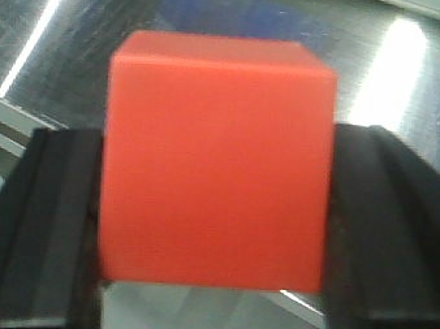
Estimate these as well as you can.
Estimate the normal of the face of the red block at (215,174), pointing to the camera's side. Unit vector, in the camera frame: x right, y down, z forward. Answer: (0.06, 0.31, -0.95)
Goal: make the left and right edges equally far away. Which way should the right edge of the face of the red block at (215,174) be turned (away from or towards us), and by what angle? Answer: turn it 3 deg towards us
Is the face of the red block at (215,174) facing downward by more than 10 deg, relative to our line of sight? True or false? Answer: true
